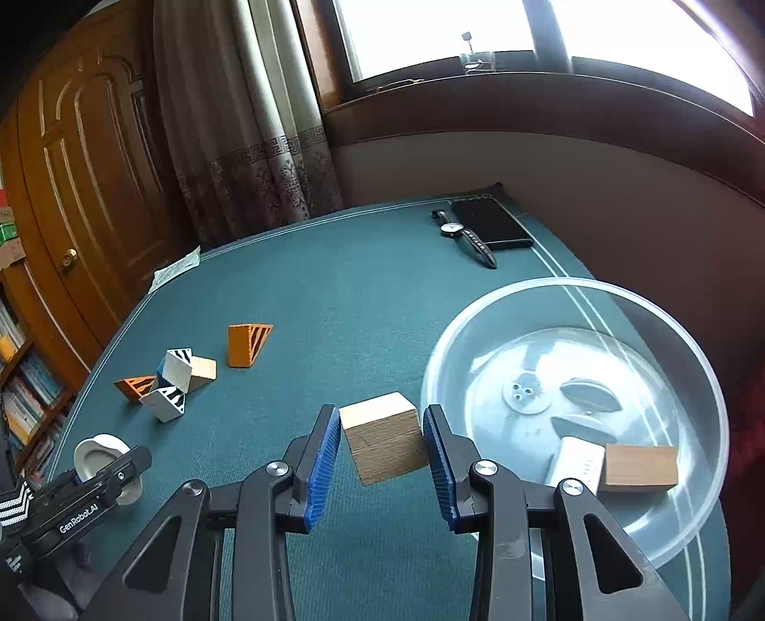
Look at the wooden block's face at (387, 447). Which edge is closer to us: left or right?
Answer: Left
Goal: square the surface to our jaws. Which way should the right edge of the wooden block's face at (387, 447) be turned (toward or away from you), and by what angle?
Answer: Turn it toward me by 14 deg
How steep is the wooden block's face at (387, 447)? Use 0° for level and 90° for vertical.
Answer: 53 deg
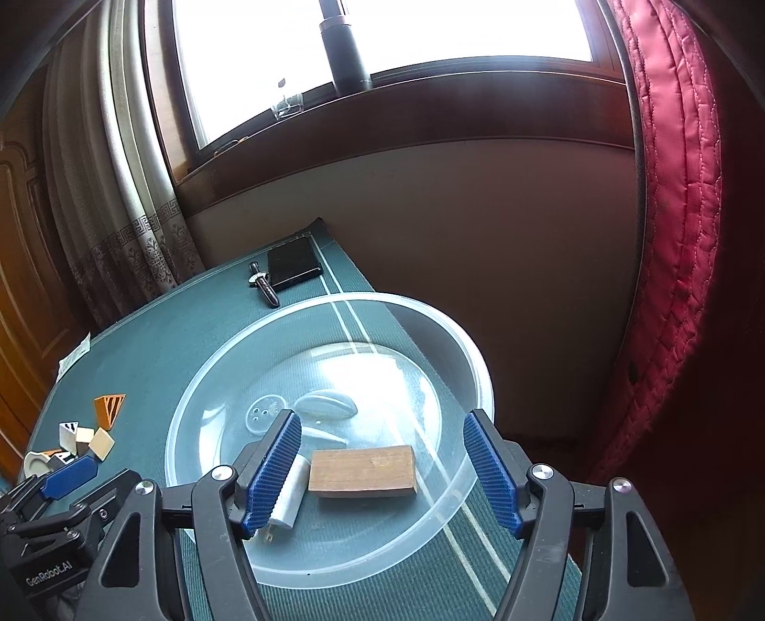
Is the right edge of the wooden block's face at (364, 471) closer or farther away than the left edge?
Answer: Closer
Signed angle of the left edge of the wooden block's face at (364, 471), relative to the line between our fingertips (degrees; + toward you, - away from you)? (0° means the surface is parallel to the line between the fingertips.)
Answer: -11
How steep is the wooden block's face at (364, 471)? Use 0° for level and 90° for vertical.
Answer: 1 deg
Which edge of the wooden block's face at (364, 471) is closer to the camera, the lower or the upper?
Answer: Lower
